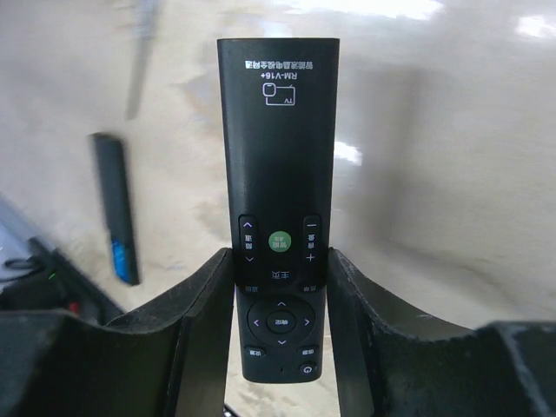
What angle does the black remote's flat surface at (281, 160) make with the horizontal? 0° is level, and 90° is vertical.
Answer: 35°
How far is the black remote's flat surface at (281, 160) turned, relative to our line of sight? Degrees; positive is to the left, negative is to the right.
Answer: 1
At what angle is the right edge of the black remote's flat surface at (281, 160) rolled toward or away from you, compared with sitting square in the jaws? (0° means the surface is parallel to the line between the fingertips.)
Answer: 1° toward me
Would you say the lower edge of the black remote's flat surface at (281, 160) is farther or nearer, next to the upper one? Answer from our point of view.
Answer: Farther
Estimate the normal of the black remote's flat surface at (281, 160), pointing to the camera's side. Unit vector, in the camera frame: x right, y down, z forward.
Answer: x=-0.03, y=0.36, z=-0.93
